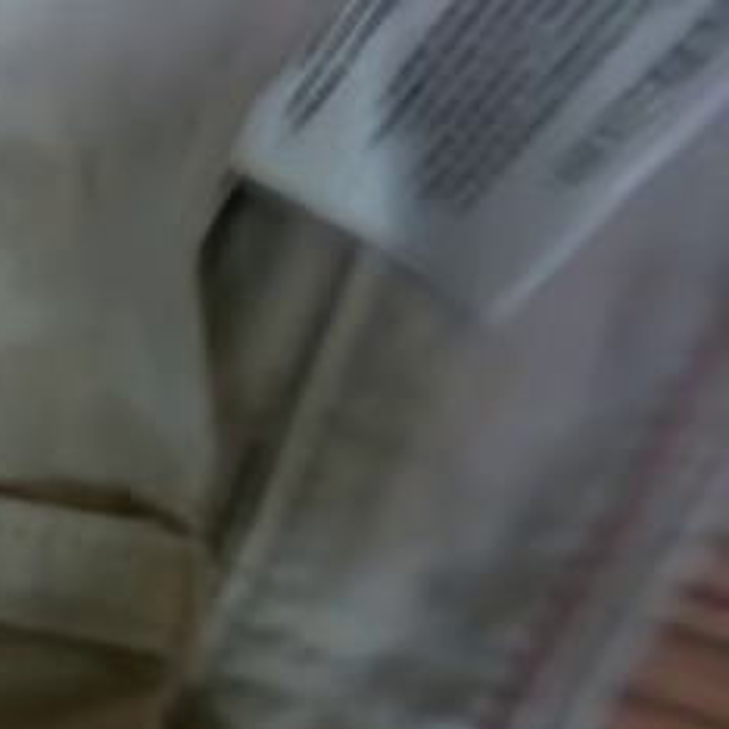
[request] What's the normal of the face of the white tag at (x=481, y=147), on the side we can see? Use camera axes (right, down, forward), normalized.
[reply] [0.12, 0.29, -0.95]
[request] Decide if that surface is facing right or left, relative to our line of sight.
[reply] Right.
